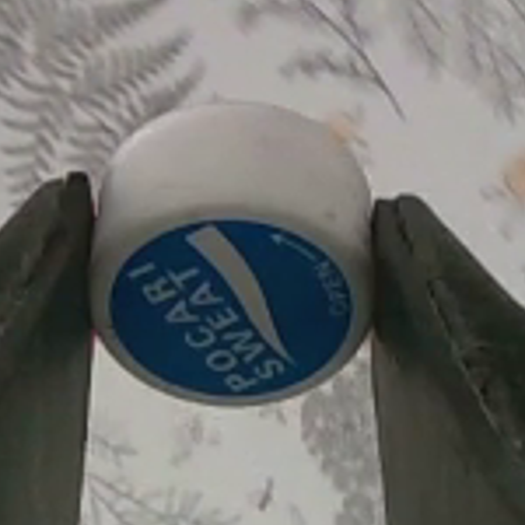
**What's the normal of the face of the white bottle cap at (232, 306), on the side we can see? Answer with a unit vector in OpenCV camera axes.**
(-0.01, 0.68, -0.74)

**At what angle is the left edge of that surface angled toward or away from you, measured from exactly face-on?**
away by 2 degrees

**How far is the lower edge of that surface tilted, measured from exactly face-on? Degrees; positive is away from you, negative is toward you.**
44

